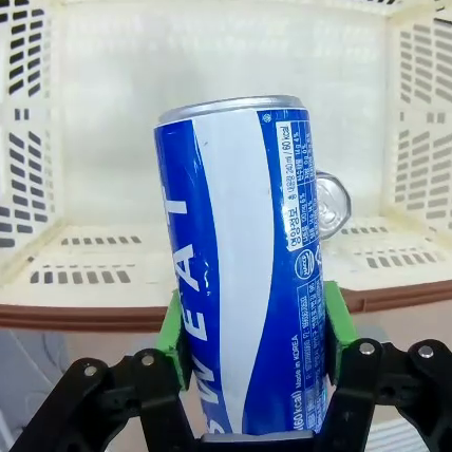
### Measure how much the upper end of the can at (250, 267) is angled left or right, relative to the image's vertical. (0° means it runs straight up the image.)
left by 5°

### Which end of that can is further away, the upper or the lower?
lower

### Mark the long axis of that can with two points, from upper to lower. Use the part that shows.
(234, 99) and (264, 436)

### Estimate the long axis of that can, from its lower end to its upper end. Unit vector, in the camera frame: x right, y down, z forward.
(-0.10, -0.98, -0.18)

